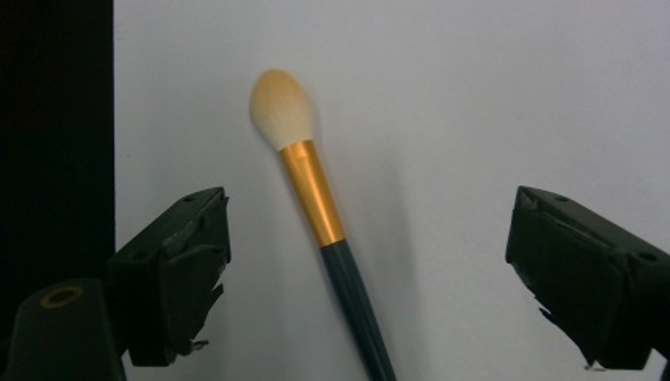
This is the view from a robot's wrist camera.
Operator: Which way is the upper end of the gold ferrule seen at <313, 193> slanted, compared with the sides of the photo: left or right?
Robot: Left.
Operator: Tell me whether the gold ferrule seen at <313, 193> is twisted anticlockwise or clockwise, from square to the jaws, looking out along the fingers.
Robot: Anticlockwise.
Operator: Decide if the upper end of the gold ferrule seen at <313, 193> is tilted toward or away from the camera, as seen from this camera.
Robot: Away.
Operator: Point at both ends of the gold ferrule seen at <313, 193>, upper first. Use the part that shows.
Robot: <294, 143> and <332, 243>
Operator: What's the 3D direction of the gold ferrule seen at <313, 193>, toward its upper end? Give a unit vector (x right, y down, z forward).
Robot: [-0.36, -0.92, 0.14]
